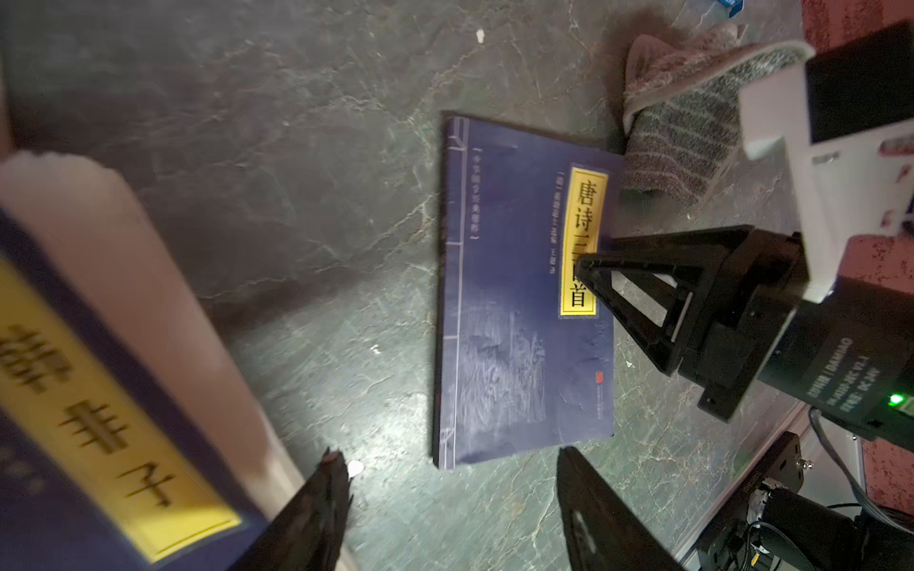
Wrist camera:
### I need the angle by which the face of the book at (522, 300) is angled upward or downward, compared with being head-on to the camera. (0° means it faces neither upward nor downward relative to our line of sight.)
6 degrees down

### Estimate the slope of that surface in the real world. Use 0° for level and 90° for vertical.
1 degree

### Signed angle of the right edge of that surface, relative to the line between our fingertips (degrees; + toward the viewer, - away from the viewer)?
-24

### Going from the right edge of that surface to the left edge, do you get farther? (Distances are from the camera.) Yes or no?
no

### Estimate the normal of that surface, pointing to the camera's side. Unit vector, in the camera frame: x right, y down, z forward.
[0.42, 0.05, -0.91]

